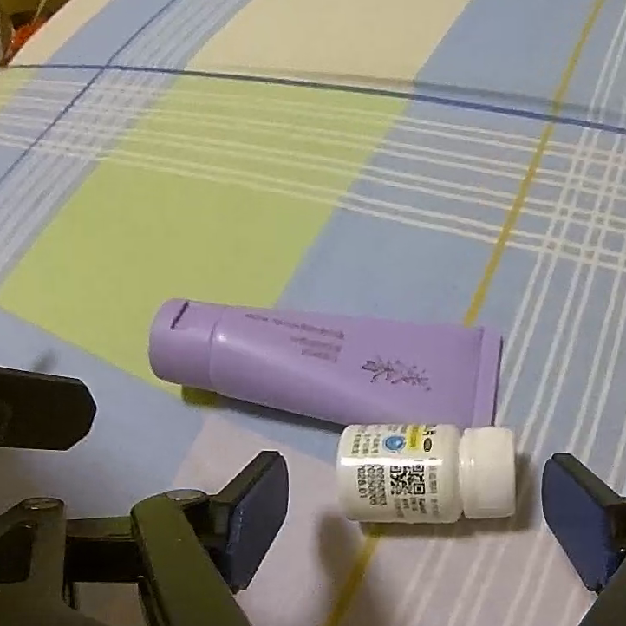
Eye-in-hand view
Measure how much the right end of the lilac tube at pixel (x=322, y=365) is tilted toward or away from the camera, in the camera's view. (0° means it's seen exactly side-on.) toward the camera by 8 deg
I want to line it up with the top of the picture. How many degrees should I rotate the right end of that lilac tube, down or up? turn it up by 8 deg
